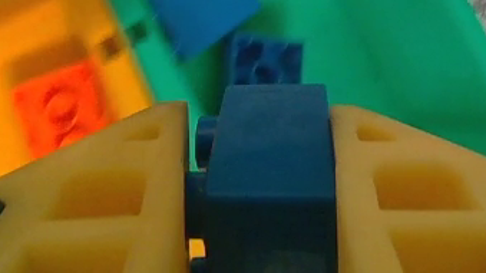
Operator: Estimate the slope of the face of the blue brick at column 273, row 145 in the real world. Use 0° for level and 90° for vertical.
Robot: 54 degrees
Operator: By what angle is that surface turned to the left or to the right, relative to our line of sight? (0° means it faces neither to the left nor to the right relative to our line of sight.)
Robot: to the left by 5 degrees
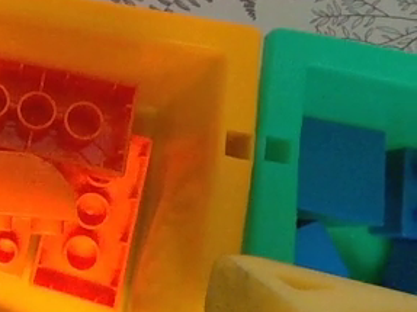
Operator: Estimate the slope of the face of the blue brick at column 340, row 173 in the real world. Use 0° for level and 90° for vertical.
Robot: 2 degrees
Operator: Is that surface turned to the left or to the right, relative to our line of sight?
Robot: to the right
